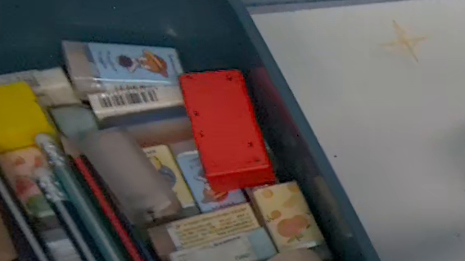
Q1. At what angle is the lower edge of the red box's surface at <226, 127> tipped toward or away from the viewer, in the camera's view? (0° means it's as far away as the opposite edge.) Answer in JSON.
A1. {"direction": "toward", "degrees": 38}

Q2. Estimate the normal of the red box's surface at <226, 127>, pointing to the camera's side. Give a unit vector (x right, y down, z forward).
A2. [-0.17, -0.61, -0.78]

